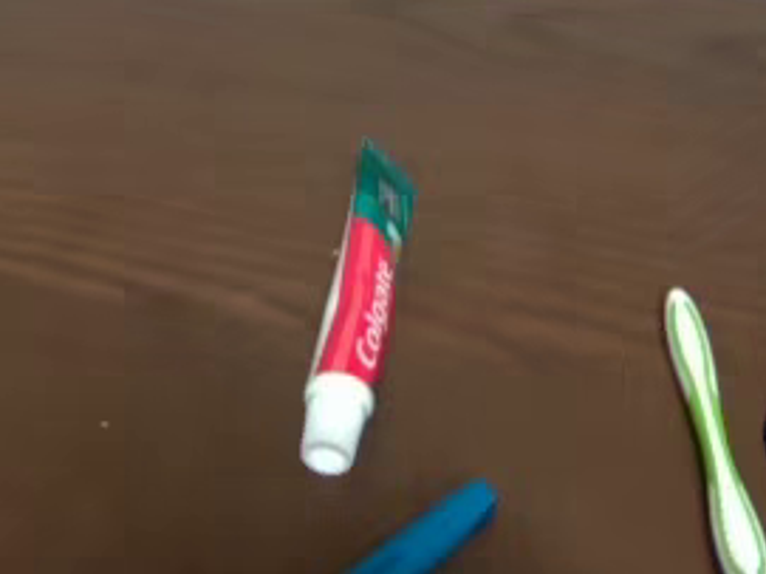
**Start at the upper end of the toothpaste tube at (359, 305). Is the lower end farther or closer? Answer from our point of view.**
closer

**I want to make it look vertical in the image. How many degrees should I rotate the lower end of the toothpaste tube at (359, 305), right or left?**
turn it 13 degrees right

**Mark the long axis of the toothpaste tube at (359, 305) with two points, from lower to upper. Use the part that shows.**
(320, 473) and (395, 148)

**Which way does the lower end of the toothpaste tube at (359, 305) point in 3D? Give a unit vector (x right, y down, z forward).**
x=-0.15, y=0.69, z=-0.71

